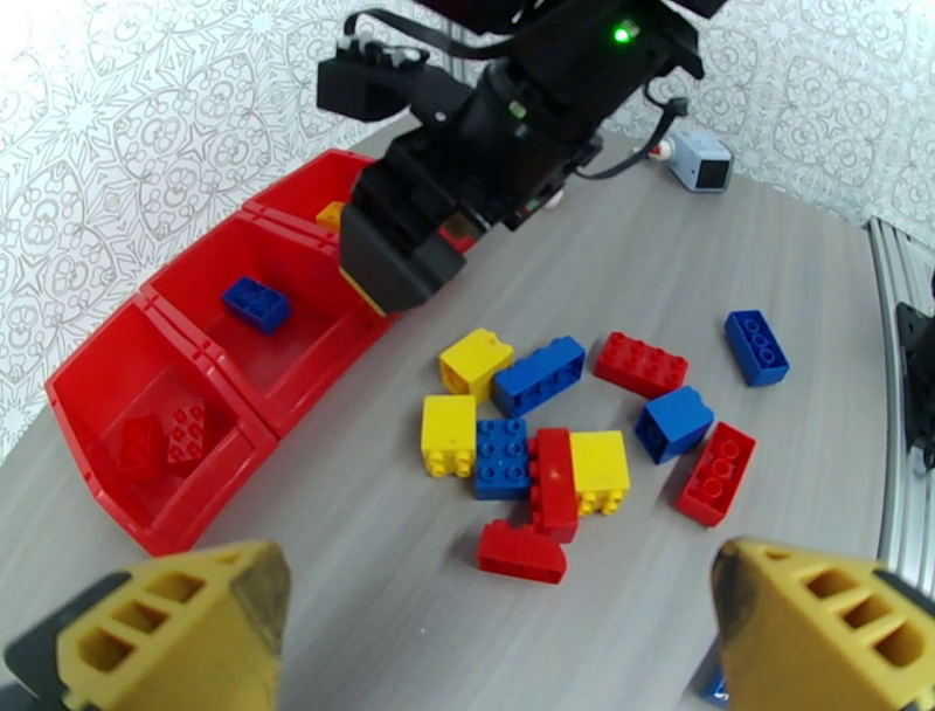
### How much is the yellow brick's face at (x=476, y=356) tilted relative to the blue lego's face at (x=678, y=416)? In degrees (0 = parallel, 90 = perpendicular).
3 degrees.

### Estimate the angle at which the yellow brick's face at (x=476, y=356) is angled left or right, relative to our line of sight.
Left by 3 degrees.

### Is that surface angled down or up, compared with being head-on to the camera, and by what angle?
Up by 37 degrees.

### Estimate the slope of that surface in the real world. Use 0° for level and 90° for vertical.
3 degrees.

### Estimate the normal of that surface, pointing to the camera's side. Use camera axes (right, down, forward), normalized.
(-0.06, -0.60, -0.79)

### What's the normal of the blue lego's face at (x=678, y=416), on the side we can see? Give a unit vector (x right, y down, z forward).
(-0.05, -0.64, -0.76)

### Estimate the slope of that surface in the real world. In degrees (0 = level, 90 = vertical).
1 degree.

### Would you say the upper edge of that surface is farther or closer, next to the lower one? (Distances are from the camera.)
Farther.

